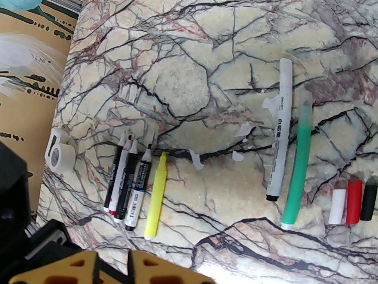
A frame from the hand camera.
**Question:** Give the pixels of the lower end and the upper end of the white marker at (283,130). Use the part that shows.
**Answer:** (271,201) and (285,58)

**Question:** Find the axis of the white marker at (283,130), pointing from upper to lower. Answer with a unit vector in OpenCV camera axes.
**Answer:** [-0.18, 0.98, -0.08]

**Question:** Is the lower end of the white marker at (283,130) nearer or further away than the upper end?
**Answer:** nearer

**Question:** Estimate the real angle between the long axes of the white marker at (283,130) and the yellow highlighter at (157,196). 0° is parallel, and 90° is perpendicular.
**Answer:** 4 deg

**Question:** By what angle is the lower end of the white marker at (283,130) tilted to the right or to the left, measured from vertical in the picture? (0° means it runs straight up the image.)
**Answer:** 6 deg left

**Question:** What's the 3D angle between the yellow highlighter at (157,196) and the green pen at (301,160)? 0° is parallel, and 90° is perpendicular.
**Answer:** 4 deg

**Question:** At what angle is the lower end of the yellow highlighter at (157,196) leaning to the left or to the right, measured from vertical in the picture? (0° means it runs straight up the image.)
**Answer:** 11 deg left

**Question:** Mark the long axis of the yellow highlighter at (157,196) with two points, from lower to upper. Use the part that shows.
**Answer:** (148,239) and (164,152)

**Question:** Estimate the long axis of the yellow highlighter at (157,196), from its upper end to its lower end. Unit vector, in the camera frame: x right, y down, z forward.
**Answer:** [-0.13, 0.98, -0.13]

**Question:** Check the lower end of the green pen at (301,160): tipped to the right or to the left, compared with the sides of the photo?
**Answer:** left

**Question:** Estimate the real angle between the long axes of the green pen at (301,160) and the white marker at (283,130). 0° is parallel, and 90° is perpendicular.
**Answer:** 1 deg

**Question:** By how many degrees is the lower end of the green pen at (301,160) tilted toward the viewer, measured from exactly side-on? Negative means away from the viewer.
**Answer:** 5

